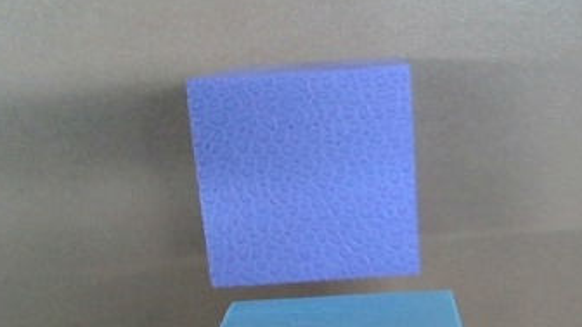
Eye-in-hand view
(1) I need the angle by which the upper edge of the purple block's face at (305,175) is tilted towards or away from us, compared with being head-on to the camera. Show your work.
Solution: Normal (right, down, forward): x=-0.11, y=0.22, z=-0.97
Result: 14 degrees towards us
